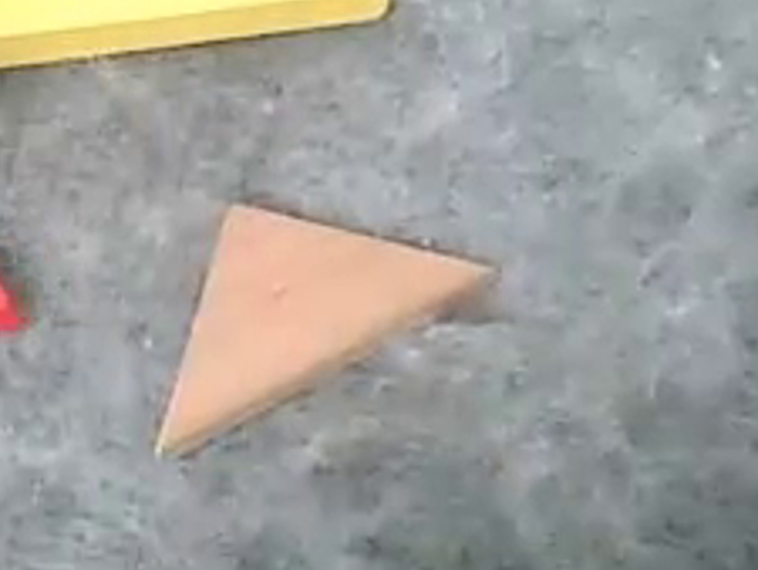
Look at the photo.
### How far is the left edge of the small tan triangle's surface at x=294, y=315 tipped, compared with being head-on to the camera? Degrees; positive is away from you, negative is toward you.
-2

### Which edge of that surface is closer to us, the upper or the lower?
The lower edge

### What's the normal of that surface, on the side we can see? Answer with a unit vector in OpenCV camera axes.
(0.09, -0.32, -0.94)

